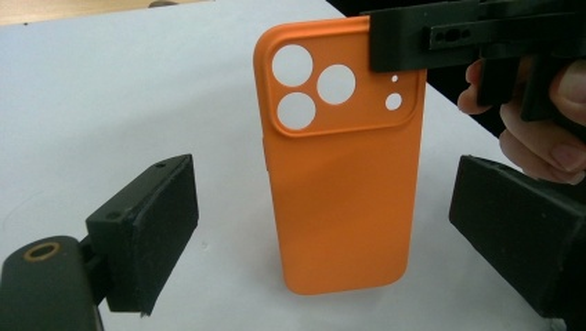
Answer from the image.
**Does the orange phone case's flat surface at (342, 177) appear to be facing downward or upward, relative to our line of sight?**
down

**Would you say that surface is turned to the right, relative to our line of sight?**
yes

